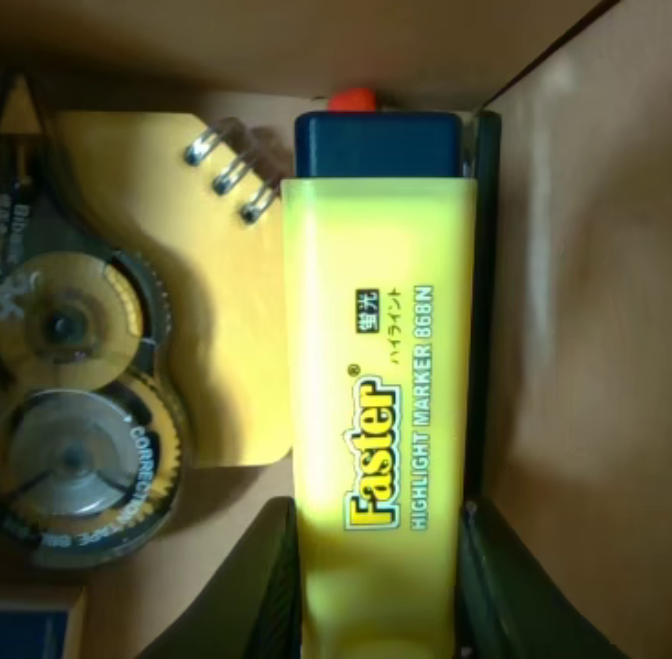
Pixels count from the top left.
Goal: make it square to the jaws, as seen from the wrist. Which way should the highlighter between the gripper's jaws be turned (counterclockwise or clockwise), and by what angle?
turn it CW by 2°
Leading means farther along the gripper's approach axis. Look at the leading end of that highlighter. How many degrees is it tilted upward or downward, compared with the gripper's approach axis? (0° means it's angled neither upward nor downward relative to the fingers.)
up by 75°
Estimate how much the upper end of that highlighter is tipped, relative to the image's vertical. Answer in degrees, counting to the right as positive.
-1
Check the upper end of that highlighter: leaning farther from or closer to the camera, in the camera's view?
closer
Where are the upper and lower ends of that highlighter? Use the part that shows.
372,113 and 382,658
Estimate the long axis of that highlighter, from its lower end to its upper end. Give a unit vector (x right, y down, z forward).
[-0.03, -0.98, -0.17]
